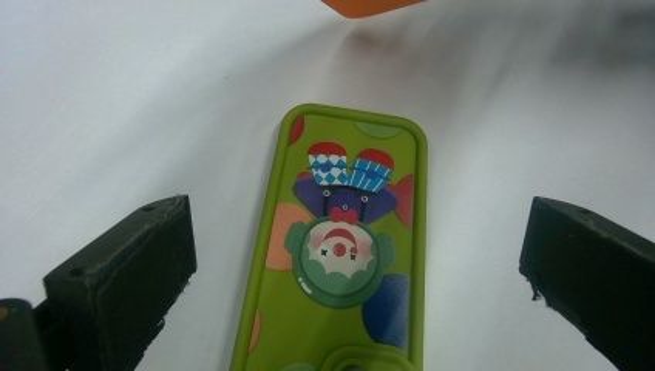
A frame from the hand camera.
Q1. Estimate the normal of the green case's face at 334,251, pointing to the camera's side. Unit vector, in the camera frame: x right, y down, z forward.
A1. (0.07, -0.37, -0.93)

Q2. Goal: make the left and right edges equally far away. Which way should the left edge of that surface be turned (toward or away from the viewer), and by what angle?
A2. turn it 5° away from the viewer

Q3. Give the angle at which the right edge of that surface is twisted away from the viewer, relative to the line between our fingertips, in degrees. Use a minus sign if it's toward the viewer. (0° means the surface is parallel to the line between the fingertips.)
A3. 4

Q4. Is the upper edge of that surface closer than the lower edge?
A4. no

